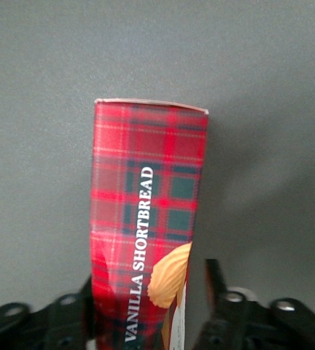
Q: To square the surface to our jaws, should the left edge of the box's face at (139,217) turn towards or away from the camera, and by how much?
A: turn it towards the camera by 2°
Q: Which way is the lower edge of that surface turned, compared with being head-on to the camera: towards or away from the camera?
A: away from the camera
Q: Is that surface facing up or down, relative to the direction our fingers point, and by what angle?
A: down by 1°
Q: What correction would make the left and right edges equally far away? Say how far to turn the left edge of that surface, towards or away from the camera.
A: turn it towards the camera by 9°
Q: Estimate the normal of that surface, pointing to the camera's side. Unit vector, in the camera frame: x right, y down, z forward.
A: [-0.09, 0.17, -0.98]
